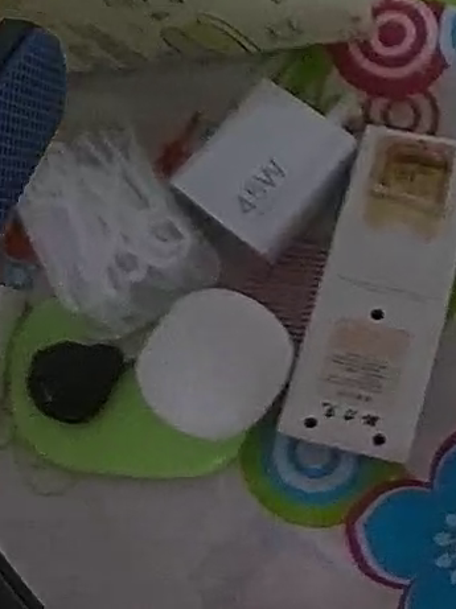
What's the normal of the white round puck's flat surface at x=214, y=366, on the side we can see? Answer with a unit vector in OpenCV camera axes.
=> [-0.22, -0.15, -0.96]
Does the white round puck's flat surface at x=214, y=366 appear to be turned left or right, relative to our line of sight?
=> left
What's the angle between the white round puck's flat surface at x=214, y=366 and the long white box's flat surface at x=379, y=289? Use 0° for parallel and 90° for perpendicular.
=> 1 degree
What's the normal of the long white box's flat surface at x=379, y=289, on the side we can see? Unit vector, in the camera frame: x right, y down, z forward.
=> [-0.25, -0.15, -0.96]
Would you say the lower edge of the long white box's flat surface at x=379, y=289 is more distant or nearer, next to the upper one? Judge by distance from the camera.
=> nearer
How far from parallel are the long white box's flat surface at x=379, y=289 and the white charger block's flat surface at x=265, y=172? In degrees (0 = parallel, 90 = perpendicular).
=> 1 degree
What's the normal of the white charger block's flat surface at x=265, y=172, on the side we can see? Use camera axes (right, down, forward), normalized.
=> [-0.26, -0.16, -0.95]
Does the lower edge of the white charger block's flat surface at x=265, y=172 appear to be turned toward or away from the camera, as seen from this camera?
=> toward
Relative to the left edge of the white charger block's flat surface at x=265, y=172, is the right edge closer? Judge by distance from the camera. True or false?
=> true
